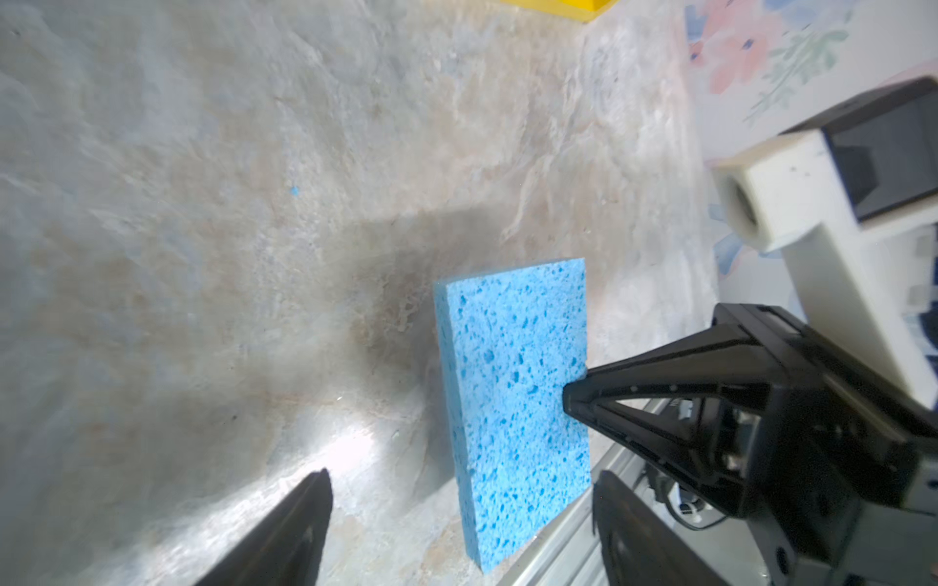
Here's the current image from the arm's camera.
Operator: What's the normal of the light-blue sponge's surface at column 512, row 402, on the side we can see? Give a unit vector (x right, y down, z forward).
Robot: [0.56, 0.10, -0.82]
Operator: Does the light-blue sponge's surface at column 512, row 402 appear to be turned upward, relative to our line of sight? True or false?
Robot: False.
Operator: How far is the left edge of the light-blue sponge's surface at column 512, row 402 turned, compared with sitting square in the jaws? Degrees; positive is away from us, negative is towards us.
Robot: -32
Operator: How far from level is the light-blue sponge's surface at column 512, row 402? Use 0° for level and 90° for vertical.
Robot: 11°.
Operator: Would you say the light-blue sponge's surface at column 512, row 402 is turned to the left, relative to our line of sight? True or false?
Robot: False.
